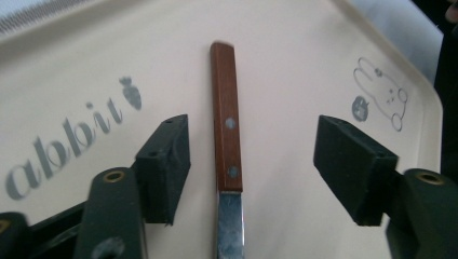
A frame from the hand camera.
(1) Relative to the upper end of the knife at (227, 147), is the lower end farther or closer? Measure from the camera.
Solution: closer
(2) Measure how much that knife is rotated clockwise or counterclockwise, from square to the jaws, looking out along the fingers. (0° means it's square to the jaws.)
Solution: 4 degrees counterclockwise
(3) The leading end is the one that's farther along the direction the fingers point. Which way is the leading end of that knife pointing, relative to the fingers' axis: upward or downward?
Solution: upward
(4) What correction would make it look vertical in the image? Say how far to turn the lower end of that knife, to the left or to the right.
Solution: turn it 3 degrees to the left
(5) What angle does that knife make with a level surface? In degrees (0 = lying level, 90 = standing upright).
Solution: 2 degrees
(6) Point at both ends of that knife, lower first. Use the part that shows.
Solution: (232, 258) and (222, 42)
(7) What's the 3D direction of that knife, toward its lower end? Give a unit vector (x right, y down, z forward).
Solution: (0.05, 0.94, -0.34)
